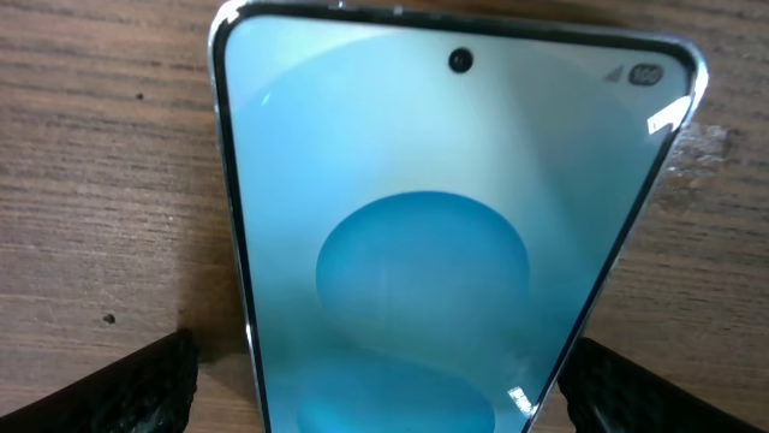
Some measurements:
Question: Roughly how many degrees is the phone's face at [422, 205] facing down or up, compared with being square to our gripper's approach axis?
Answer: 5° down

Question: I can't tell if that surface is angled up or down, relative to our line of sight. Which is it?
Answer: down

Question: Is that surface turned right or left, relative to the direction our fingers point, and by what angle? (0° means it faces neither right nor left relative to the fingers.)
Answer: 0°

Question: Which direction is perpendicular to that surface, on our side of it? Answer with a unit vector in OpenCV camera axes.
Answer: [-0.01, 0.52, -0.86]

